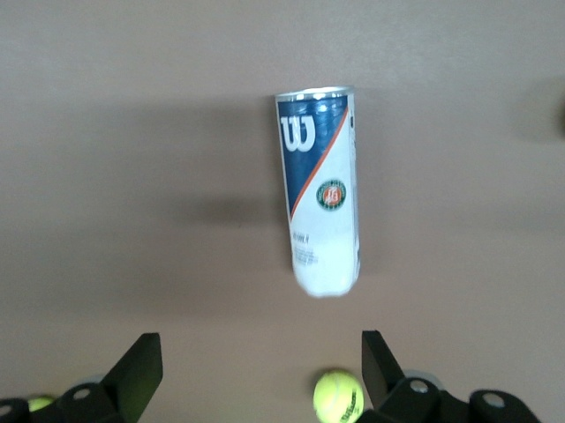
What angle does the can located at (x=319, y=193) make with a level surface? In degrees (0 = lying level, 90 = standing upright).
1°

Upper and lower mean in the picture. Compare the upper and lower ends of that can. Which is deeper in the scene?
lower

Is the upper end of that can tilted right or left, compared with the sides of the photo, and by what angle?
left by 5°

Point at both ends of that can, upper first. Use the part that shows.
(x=310, y=88) and (x=328, y=296)

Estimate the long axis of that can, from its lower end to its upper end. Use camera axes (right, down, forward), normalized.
[-0.12, -0.92, -0.37]

